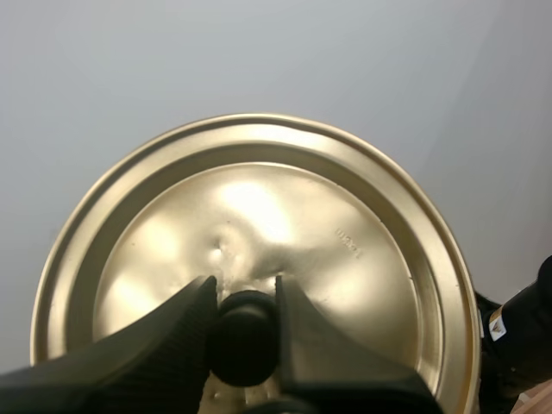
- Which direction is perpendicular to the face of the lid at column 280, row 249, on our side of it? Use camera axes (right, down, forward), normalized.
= [-0.06, -0.16, -0.98]
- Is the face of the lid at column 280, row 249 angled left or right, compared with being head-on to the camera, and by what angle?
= Left by 3 degrees.
